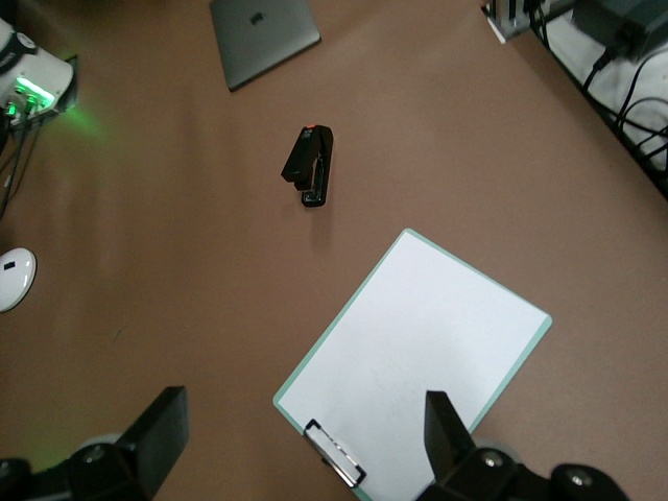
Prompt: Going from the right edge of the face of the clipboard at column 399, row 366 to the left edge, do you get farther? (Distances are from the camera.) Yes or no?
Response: Yes.

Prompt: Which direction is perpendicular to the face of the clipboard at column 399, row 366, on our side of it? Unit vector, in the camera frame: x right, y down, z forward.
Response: x=-0.35, y=-0.36, z=-0.86

